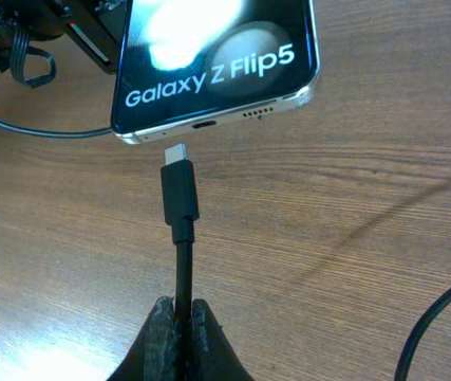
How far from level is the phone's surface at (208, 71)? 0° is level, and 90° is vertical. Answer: 8 degrees
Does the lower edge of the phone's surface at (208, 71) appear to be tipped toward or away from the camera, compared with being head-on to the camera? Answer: Toward
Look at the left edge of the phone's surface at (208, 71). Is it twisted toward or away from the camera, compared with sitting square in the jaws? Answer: Away
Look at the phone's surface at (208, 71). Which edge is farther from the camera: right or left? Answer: Left
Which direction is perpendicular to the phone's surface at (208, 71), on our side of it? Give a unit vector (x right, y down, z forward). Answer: x=-0.33, y=-0.26, z=-0.90
